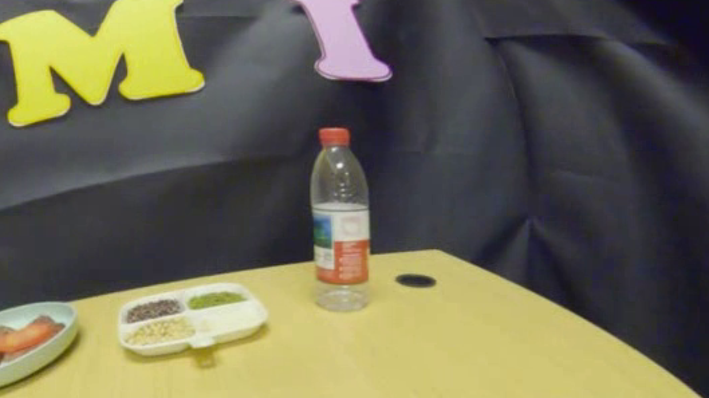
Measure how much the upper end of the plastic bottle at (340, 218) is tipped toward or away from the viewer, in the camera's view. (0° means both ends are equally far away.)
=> Toward by 4°.
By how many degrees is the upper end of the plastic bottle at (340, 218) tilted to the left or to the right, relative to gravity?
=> Right by 2°.
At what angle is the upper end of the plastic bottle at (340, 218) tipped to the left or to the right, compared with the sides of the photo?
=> Left by 2°.
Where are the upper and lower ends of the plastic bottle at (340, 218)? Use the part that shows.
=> (333, 128) and (340, 310)
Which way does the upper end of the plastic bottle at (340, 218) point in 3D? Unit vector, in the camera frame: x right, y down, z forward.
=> x=0.00, y=-1.00, z=-0.01
